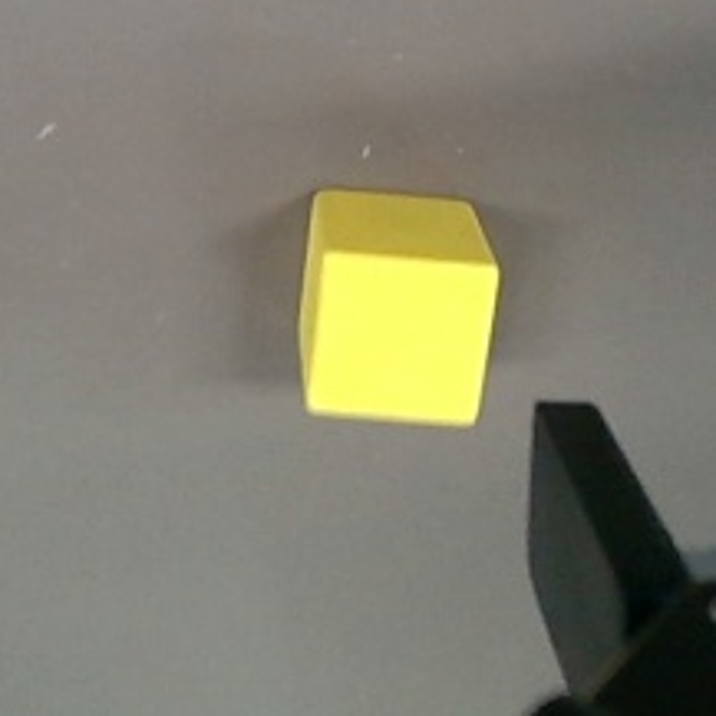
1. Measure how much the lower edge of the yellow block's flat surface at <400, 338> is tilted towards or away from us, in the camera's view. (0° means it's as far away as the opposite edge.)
27 deg away
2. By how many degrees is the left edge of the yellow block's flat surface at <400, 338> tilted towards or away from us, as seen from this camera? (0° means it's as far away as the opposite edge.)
7 deg towards
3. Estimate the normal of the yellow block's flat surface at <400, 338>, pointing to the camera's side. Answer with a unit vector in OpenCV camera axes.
[0.07, 0.47, -0.88]
